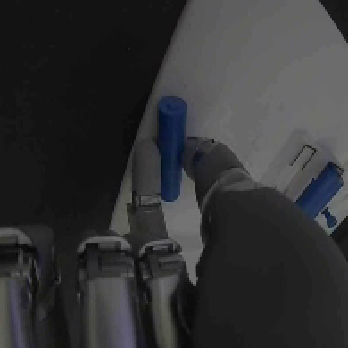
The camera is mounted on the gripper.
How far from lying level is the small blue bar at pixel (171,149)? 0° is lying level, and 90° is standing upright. 3 degrees.
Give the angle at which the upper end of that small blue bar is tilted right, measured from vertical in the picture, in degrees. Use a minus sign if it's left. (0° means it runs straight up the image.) 1
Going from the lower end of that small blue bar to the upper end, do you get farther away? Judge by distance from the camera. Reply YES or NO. NO
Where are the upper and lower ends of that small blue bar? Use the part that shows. (172,97) and (170,200)
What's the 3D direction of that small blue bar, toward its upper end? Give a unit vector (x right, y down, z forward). x=0.02, y=-0.69, z=-0.72
